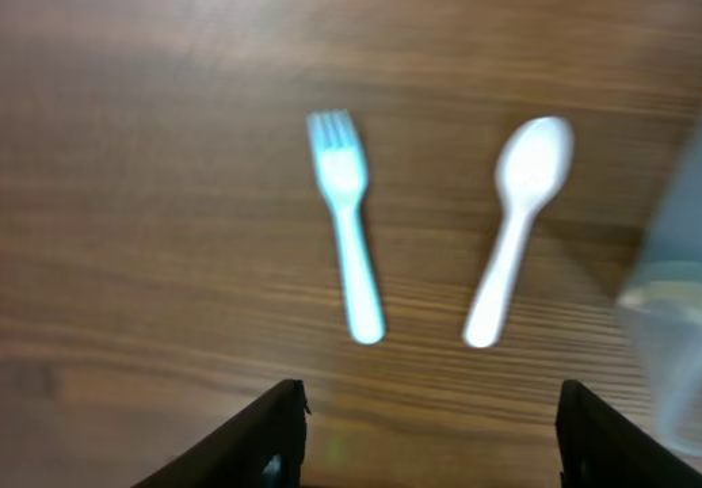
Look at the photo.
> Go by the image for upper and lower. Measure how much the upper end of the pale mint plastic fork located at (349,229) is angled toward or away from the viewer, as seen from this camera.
Toward by 26°.
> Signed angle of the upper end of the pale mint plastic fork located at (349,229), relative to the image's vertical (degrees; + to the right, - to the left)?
-10
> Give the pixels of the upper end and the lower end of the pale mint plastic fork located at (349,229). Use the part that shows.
(329,110) and (369,344)
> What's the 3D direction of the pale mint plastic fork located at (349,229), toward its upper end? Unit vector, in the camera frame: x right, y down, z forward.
x=-0.15, y=-0.88, z=-0.44
